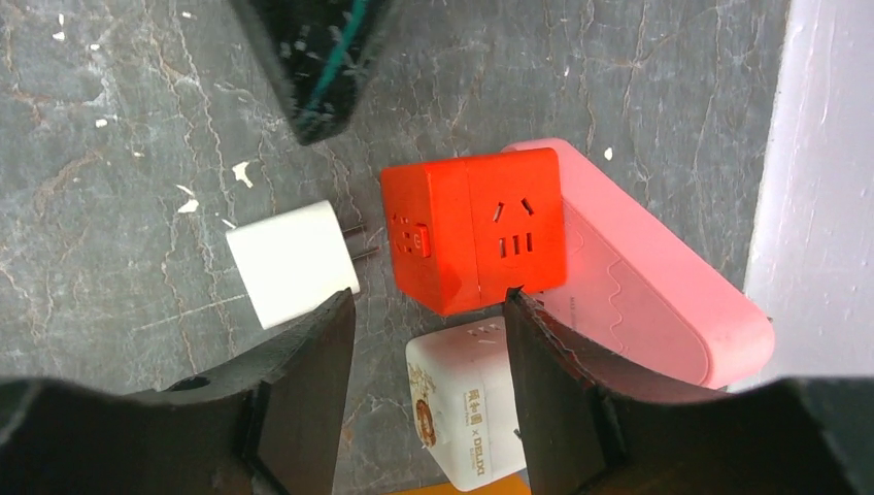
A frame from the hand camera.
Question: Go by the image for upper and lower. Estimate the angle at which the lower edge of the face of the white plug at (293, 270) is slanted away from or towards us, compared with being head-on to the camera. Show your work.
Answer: Normal (right, down, forward): x=0.40, y=0.07, z=-0.91
Result: Away from us by 7 degrees.

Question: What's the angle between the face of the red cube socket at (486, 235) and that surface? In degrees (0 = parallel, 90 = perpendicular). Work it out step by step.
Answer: Normal (right, down, forward): x=0.40, y=0.12, z=-0.91
Other normal: x=0.40, y=0.07, z=-0.91
Result: 3 degrees.

